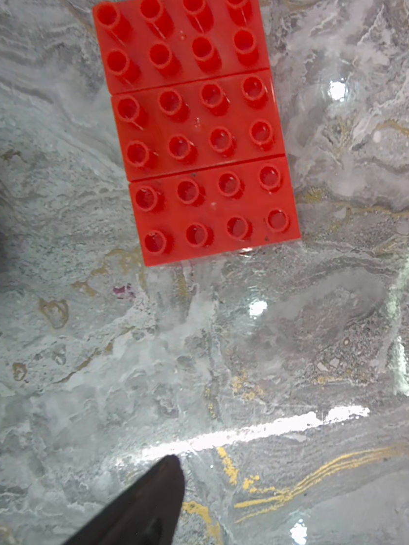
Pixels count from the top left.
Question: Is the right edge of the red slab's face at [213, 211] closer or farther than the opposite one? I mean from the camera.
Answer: closer

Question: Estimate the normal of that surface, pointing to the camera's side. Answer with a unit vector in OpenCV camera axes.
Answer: x=-0.30, y=0.01, z=-0.95

